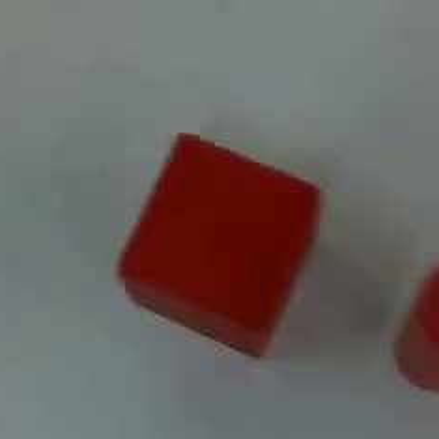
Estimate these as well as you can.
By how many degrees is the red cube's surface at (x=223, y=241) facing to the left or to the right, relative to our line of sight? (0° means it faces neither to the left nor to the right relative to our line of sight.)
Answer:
1 deg left
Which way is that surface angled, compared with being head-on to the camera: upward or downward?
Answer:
up
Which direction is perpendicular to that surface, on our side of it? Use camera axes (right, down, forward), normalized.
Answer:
(-0.01, -0.30, -0.95)
